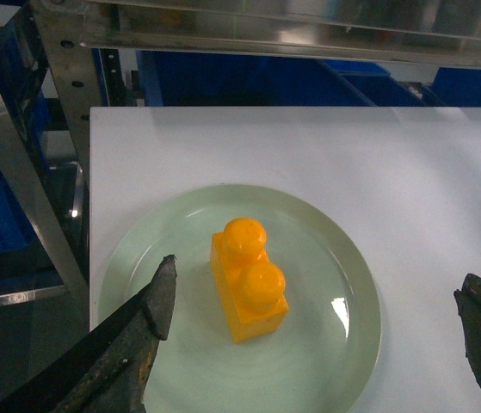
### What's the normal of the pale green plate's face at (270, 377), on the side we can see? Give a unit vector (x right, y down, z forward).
x=0.13, y=-0.62, z=-0.77

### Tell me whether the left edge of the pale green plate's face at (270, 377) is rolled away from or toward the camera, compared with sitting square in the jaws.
toward the camera

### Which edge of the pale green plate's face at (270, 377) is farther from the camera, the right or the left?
the right edge

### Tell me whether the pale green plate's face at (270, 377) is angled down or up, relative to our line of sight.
up

